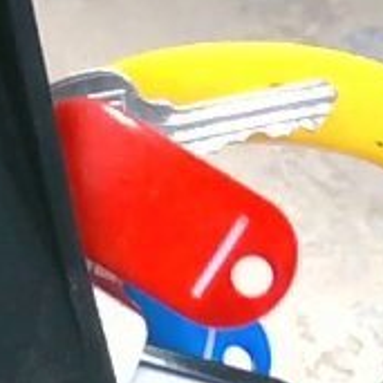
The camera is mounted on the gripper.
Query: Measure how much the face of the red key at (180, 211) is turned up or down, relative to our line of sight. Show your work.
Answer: Normal (right, down, forward): x=-0.05, y=-0.06, z=-1.00
Result: 2° up
